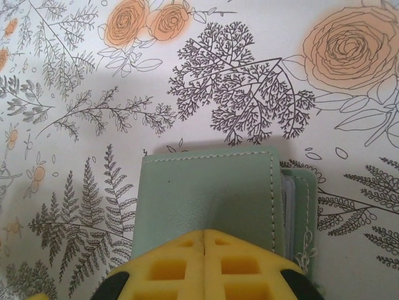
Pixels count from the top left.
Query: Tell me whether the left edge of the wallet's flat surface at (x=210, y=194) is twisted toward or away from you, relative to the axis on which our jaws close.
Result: Away from me
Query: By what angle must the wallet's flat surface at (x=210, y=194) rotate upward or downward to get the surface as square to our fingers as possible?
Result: Turn it 38° downward
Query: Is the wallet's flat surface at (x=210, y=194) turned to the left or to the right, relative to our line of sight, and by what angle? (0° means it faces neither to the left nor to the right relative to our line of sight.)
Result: 21° to the left
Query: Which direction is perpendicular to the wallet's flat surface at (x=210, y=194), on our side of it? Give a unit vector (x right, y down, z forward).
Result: [-0.40, -0.20, -0.90]
